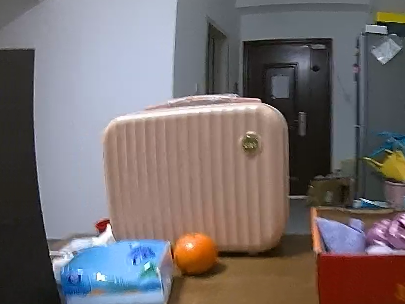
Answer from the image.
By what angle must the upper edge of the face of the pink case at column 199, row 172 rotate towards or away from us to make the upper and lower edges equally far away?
turn it 7° away from us
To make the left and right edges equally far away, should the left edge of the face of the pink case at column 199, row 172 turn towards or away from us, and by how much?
turn it 17° towards us
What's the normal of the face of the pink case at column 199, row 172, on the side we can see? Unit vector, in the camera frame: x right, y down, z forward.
(-0.28, 0.07, -0.96)
